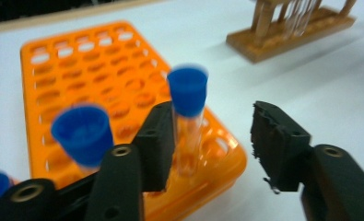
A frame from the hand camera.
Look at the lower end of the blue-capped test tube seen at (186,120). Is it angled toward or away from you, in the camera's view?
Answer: Away.
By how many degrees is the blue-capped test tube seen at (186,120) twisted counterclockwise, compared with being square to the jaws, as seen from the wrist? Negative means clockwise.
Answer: -3
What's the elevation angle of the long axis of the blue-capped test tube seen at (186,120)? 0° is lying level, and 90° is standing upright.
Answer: 86°.
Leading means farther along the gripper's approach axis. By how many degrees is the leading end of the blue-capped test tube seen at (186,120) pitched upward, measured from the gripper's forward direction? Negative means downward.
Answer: -62
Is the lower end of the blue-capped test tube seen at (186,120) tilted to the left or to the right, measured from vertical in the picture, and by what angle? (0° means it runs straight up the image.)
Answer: Left by 1°.
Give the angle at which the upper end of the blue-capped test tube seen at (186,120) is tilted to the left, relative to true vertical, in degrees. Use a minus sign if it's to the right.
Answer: -2
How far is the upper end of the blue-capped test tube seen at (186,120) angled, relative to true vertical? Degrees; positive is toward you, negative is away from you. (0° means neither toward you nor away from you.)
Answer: -3
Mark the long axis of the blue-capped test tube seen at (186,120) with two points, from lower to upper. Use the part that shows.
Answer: (185,176) and (186,65)
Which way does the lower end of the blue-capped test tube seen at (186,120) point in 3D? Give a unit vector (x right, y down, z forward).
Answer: x=0.01, y=0.70, z=0.71
